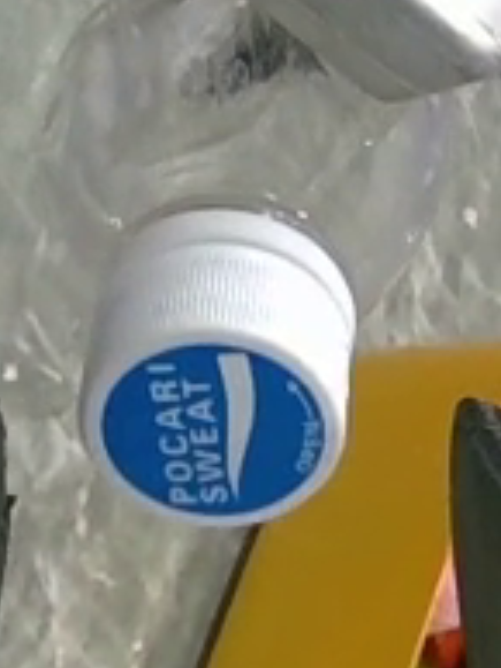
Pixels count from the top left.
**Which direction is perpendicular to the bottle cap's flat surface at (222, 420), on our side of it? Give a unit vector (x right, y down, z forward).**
(-0.07, 0.58, -0.81)

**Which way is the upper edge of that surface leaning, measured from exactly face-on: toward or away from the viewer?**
toward

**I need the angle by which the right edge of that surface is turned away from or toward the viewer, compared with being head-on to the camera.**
6° toward

